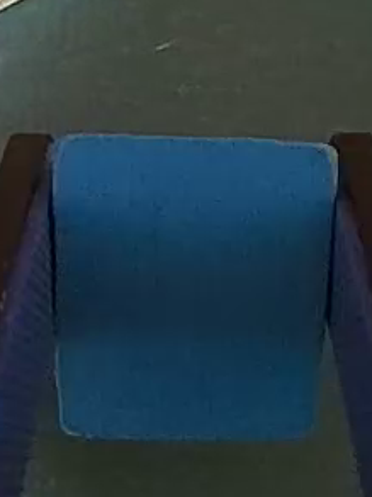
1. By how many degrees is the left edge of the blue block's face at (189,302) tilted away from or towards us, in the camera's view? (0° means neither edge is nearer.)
1 degree away from us
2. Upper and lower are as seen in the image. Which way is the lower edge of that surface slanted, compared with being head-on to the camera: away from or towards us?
away from us
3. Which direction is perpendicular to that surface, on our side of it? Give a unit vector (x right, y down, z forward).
x=-0.01, y=0.51, z=-0.86
